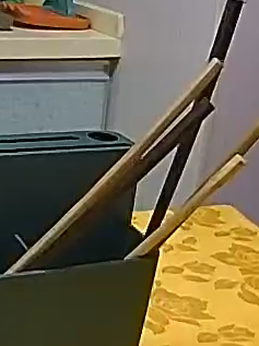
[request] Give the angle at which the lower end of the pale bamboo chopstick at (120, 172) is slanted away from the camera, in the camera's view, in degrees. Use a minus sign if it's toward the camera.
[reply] 11
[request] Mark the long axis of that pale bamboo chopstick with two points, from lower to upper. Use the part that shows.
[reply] (13, 278) and (223, 63)
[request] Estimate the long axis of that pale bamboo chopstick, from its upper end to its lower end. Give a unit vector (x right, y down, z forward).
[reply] x=-0.70, y=0.70, z=0.17
